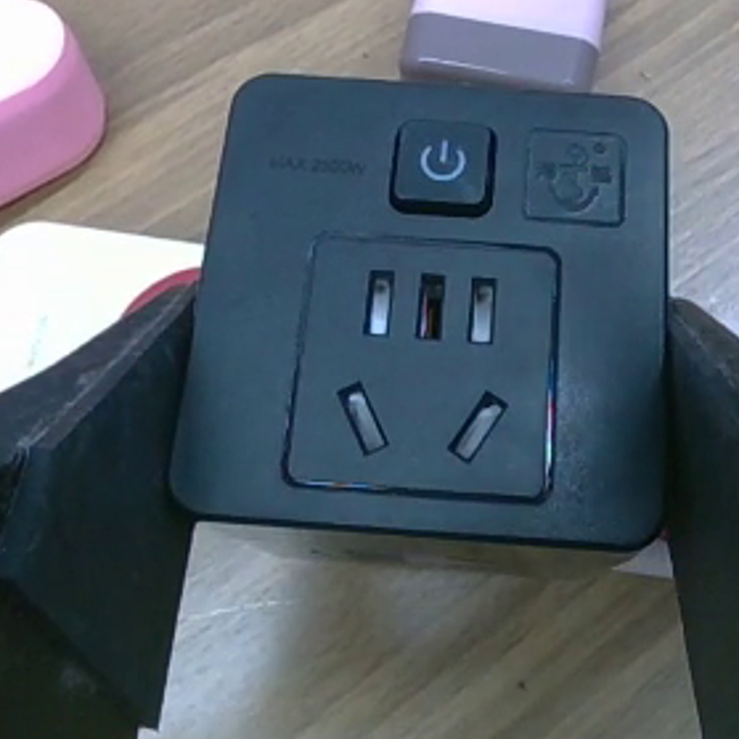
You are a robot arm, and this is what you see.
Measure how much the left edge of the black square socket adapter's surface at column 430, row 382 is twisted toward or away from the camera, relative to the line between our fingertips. Toward the camera by 1°.
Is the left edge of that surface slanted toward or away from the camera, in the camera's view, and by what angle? Away from the camera by 2°.
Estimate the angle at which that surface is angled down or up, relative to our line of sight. Up by 5°.
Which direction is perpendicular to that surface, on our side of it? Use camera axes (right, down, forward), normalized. [-0.09, -0.10, -0.99]
